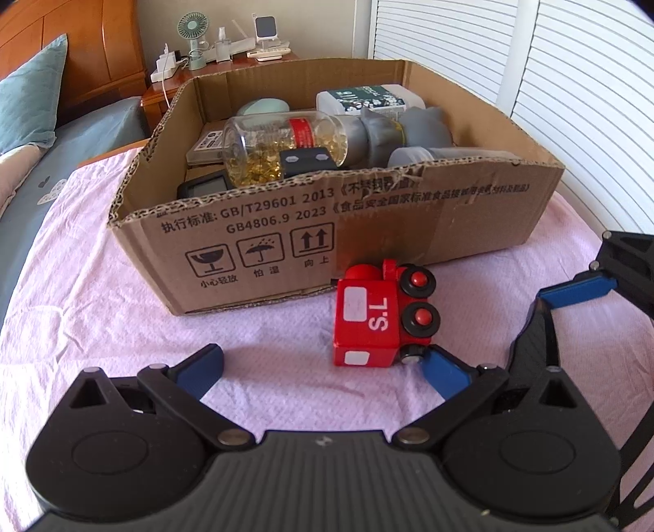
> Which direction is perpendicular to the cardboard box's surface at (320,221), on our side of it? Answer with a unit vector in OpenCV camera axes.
[0.24, 0.75, -0.61]
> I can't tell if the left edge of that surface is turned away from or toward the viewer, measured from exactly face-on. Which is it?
toward
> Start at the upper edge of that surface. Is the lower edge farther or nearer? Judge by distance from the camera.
farther
